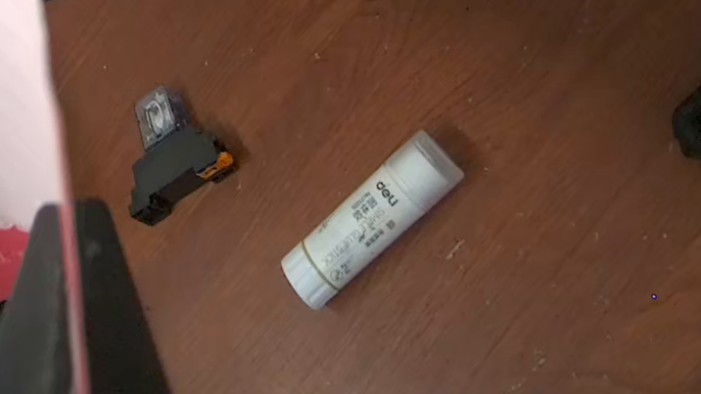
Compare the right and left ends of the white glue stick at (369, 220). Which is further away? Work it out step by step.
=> Ends: right (443, 151); left (295, 289)
Axis, left to right (right, down, forward): x=0.73, y=-0.65, z=-0.18
Result: Left
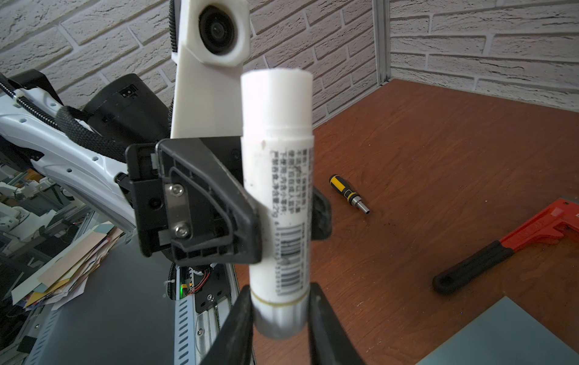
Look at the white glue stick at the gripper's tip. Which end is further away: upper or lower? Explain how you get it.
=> Ends: upper (276, 68); lower (284, 338)
Axis, lower to upper (right, down, forward): x=-0.02, y=-0.97, z=-0.24
Result: Lower
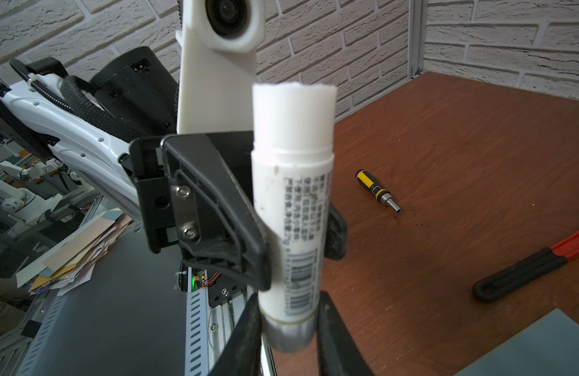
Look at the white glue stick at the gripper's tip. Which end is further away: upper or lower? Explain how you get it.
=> Ends: upper (289, 82); lower (298, 351)
Axis, lower to upper (right, down, forward): x=-0.04, y=-0.94, z=-0.35
Result: Lower
